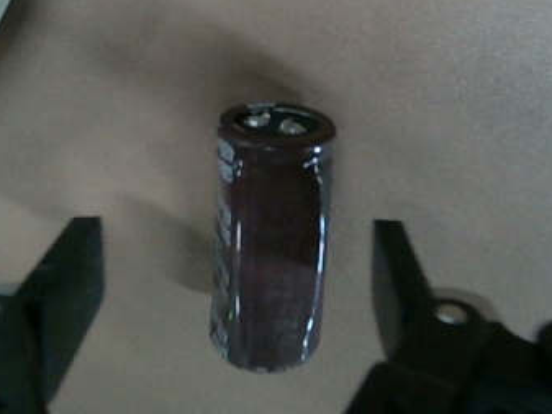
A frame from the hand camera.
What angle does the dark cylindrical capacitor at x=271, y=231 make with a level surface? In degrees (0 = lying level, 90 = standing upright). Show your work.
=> Ends: upper x=274, y=104; lower x=268, y=372
Axis, lower to upper (right, down, forward): [0.02, -0.90, -0.44]
Up: [0.03, 0.47, -0.88]
Result: 2°
